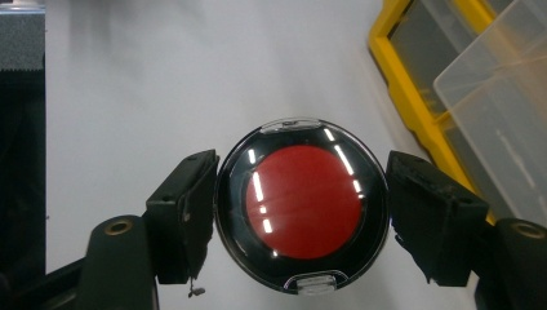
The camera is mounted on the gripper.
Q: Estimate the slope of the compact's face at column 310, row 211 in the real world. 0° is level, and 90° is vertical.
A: 9 degrees
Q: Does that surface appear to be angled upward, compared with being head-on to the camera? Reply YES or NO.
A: YES
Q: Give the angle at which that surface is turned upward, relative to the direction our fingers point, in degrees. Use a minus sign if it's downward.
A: 39
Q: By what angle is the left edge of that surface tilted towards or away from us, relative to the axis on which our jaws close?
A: 0 degrees
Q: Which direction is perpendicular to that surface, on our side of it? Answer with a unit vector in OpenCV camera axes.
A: x=0.01, y=-0.36, z=-0.93
